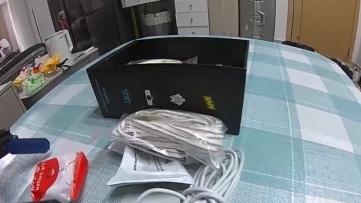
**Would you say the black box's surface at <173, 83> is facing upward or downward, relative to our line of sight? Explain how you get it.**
Normal (right, down, forward): (-0.33, 0.50, -0.80)
Result: downward

